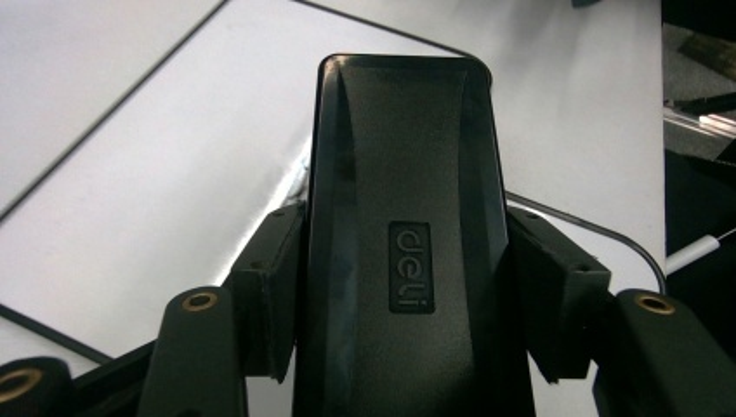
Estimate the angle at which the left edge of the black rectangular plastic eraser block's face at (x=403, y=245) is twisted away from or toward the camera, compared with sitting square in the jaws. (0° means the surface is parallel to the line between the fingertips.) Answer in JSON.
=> {"direction": "toward", "degrees": 2}
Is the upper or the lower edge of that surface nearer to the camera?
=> lower
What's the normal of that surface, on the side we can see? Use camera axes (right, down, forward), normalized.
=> x=0.04, y=-0.36, z=-0.93
